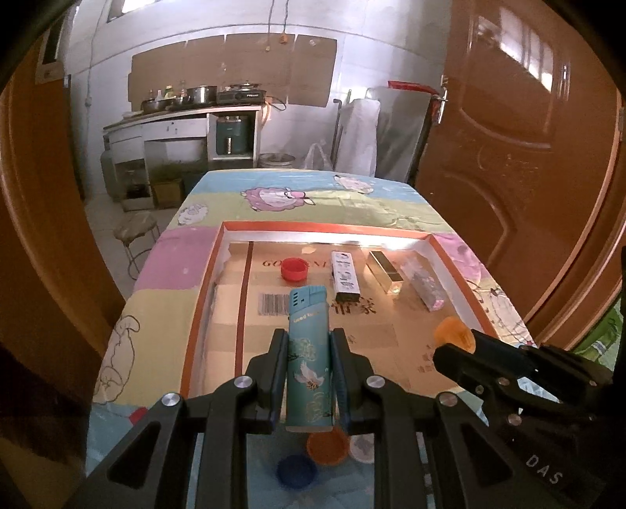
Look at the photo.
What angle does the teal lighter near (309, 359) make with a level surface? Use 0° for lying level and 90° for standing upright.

13 deg

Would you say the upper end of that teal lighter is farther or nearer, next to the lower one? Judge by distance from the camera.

farther

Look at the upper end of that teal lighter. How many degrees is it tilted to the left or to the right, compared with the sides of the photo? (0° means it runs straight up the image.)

1 deg to the left

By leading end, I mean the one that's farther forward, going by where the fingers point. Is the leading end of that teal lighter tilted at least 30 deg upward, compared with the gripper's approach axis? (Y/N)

Y

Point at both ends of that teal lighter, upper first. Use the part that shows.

(308, 285) and (310, 432)

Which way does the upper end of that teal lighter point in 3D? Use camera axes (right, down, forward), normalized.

[-0.02, -0.78, 0.63]

